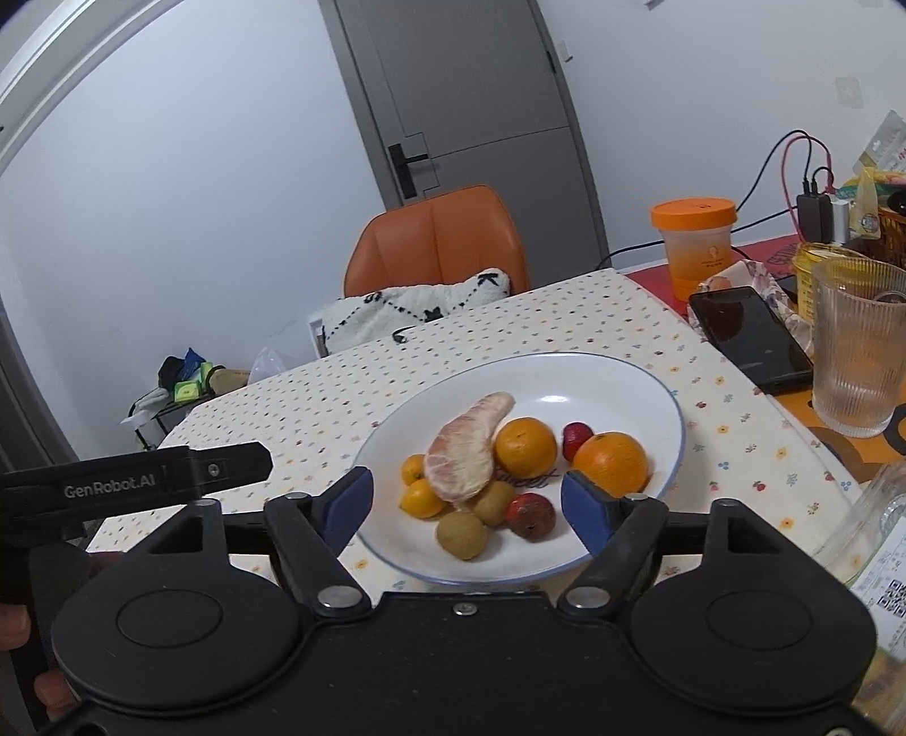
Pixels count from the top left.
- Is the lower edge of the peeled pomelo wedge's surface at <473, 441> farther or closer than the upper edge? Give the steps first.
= Normal (right, down, forward): x=-0.15, y=-0.80, z=-0.57
Result: Closer.
